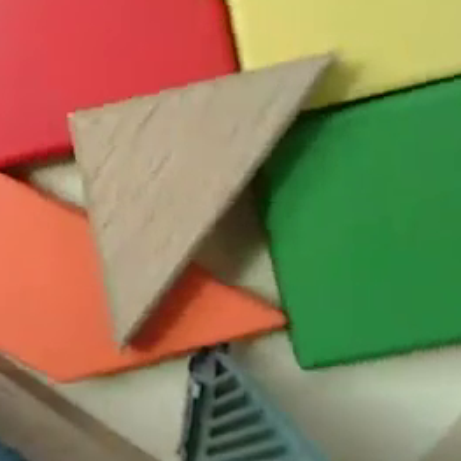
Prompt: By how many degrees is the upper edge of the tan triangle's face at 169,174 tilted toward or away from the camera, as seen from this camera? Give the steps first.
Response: Normal (right, down, forward): (0.06, 0.12, -0.99)
Result: 3 degrees toward

